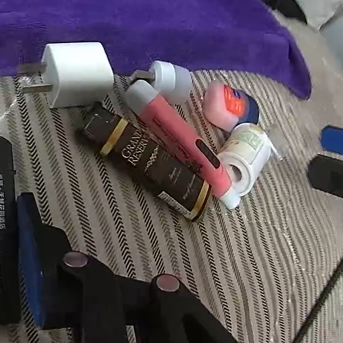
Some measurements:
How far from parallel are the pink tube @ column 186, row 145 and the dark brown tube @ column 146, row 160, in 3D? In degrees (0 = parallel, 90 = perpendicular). 10 degrees
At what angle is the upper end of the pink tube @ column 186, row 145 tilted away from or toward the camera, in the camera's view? toward the camera by 5 degrees
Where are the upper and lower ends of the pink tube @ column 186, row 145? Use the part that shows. column 128, row 89 and column 238, row 204
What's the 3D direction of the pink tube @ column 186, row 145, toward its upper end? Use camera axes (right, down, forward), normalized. (-0.71, -0.70, -0.10)
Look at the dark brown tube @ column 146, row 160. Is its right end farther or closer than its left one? farther
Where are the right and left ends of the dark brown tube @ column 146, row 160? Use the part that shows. column 203, row 211 and column 86, row 112
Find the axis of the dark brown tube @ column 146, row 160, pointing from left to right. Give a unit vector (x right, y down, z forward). (0.75, 0.62, 0.24)
